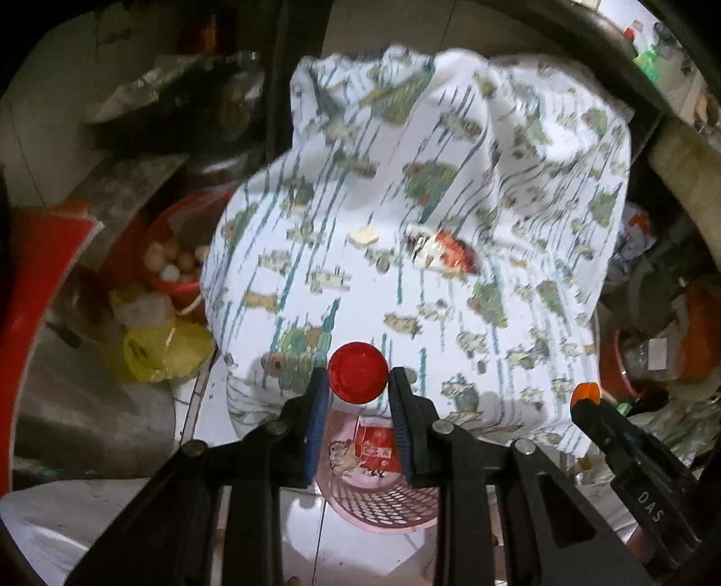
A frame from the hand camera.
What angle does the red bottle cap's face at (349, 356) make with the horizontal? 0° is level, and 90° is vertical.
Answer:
14 degrees.
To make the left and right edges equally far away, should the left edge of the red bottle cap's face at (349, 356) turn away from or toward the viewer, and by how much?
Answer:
Turn it 3 degrees toward the viewer.
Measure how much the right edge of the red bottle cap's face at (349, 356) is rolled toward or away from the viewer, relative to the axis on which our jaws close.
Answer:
2 degrees toward.
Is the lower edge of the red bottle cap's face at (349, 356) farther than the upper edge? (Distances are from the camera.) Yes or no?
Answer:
No.
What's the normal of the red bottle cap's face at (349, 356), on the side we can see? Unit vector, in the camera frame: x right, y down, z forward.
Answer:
[-0.02, -0.45, -0.89]
